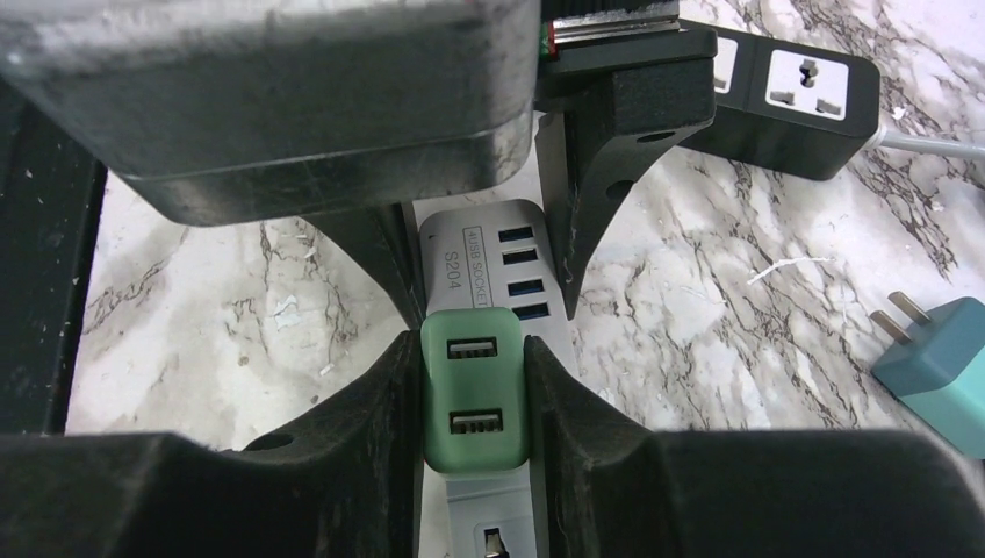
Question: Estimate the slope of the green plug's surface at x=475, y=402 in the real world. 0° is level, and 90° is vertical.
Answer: 5°.

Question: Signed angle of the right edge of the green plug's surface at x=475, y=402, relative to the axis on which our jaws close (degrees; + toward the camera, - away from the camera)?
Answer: -1

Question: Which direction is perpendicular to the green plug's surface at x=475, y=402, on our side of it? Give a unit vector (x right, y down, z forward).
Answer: x=0.01, y=-0.32, z=-0.95

